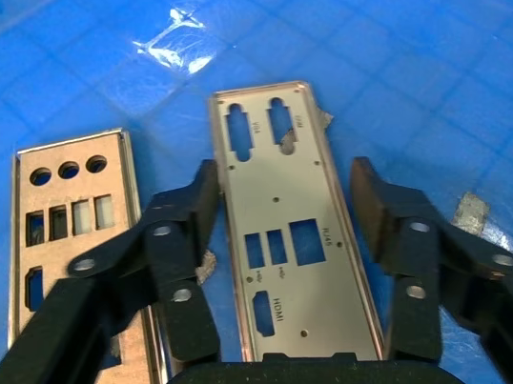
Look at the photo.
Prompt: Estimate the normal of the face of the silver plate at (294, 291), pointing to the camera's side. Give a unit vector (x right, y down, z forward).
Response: x=0.00, y=-0.39, z=-0.92

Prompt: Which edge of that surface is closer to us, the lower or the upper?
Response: lower

